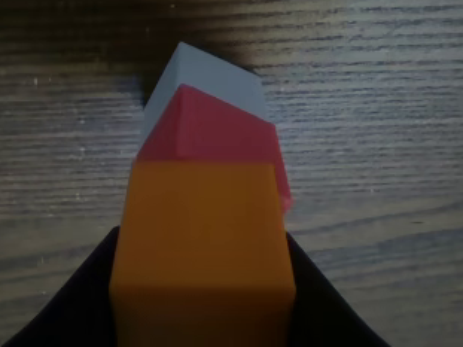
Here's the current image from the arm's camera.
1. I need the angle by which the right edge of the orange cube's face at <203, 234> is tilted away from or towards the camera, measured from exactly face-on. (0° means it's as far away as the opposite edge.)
away by 4 degrees
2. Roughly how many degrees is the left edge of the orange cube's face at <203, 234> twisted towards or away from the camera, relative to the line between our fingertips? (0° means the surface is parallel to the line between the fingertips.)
towards by 2 degrees
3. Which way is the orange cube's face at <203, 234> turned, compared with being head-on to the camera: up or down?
up
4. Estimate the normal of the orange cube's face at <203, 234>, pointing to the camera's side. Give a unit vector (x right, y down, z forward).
x=0.10, y=-0.64, z=-0.76
